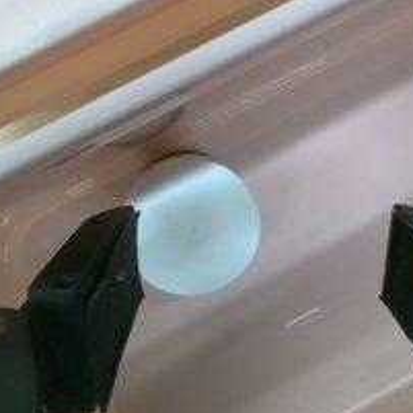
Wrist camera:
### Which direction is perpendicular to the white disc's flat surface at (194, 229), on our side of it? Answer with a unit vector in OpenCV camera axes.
(0.06, 0.11, -0.99)

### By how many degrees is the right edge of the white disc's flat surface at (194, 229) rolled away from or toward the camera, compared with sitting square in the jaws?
5° away

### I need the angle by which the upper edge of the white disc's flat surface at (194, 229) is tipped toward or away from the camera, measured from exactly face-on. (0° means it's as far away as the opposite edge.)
9° toward

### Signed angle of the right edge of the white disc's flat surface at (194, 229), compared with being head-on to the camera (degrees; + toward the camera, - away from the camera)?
-2

